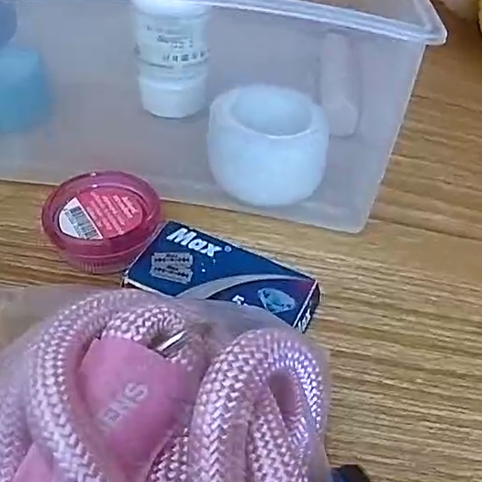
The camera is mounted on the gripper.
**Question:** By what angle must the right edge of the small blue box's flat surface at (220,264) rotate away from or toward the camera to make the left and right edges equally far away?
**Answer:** Turn it 7° toward the camera

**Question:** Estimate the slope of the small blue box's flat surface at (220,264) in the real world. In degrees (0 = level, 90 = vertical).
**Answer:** 2°

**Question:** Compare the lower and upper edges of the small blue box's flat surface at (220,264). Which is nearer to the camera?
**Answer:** The lower edge

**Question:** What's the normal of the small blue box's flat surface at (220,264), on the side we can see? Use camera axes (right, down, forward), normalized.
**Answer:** [0.11, -0.73, -0.68]

